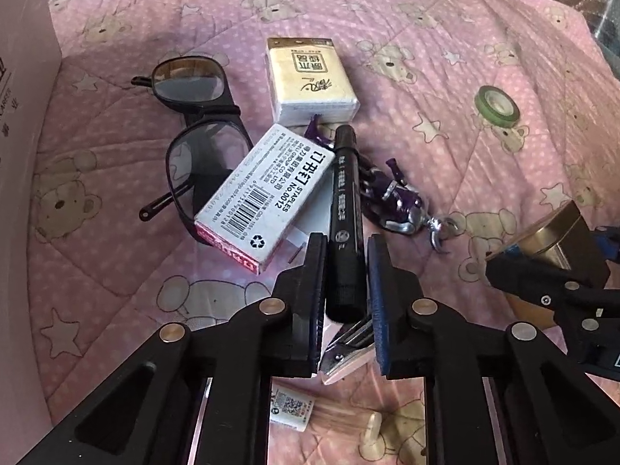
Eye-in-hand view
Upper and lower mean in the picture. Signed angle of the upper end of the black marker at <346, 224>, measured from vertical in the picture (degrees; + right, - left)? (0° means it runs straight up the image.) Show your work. Ends: upper <347, 124>; lower <345, 323>
Result: 1
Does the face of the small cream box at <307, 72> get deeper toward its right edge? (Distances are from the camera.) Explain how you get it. Normal (right, down, forward): (0.16, -0.36, -0.92)
Result: yes
